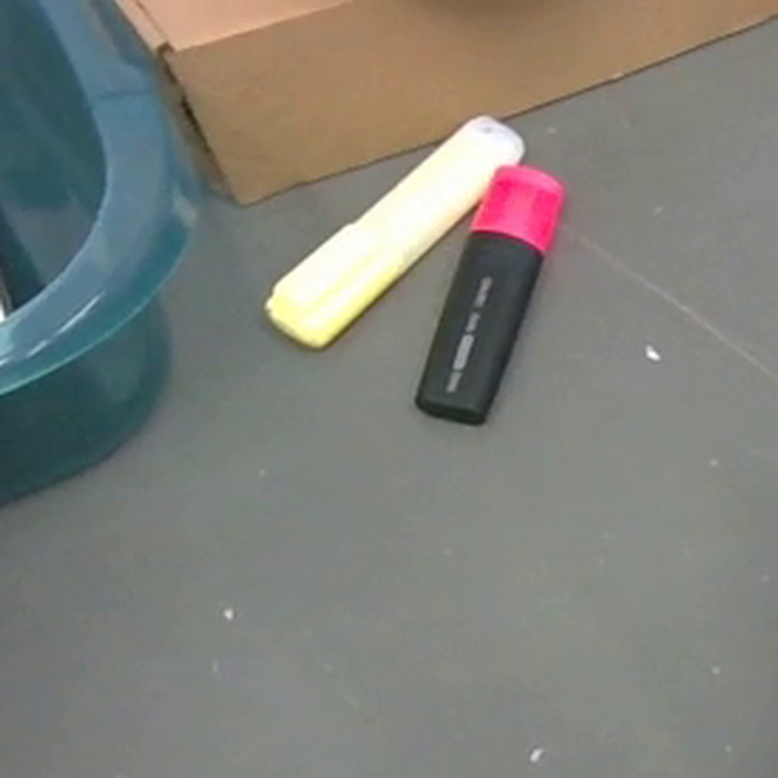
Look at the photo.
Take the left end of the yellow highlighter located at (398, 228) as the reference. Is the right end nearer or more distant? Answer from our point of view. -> more distant
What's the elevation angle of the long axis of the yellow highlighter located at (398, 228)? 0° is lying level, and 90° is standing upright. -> 1°
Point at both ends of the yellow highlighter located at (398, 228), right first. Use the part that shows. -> (510, 125) and (285, 334)
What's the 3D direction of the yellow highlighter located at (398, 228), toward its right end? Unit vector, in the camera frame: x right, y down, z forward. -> [0.63, -0.69, 0.37]
